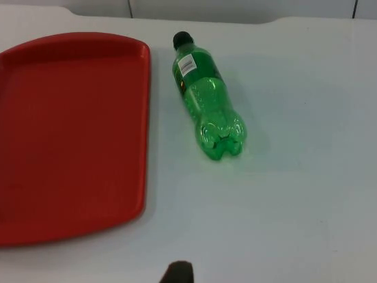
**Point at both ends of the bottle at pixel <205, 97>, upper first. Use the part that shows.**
<177, 33> and <232, 156>

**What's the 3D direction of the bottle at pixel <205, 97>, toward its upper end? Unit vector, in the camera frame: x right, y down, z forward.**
(-0.28, -0.74, 0.61)

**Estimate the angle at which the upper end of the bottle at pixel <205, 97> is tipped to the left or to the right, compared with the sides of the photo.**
24 deg left

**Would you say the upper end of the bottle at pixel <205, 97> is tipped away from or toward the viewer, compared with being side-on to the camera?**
away

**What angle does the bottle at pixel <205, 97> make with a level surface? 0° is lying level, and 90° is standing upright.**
7 deg

